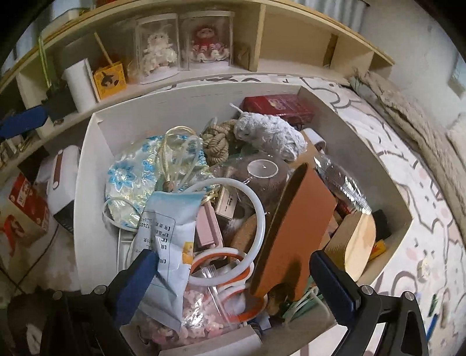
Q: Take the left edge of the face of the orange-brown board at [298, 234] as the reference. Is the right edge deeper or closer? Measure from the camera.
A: Deeper
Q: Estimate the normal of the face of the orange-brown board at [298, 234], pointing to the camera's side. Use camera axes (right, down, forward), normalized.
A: [0.33, -0.21, -0.92]
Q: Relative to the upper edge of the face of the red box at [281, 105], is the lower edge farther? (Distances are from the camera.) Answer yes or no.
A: No
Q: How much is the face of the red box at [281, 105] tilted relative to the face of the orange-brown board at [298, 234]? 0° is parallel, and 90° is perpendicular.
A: 29°
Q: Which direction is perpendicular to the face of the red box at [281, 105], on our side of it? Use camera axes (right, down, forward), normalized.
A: [0.04, -0.59, -0.80]
